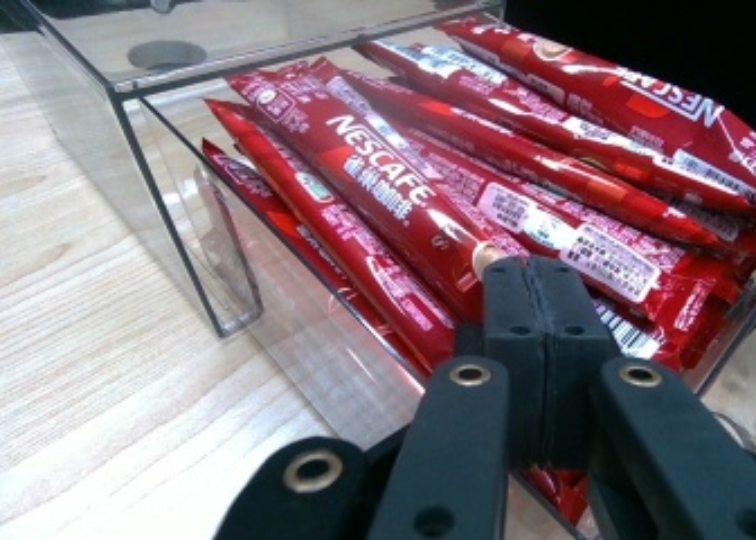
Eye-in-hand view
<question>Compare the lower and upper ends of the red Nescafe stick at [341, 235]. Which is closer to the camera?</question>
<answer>Lower.</answer>
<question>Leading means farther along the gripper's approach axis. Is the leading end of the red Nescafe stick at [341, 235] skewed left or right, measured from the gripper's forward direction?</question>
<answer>Left.</answer>
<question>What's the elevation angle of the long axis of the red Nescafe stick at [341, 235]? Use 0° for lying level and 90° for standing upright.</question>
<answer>4°.</answer>
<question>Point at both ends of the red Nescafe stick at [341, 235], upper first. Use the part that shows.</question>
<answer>[214, 95] and [450, 355]</answer>
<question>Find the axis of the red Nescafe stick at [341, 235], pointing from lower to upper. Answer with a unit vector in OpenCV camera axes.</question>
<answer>(-0.58, -0.65, 0.49)</answer>
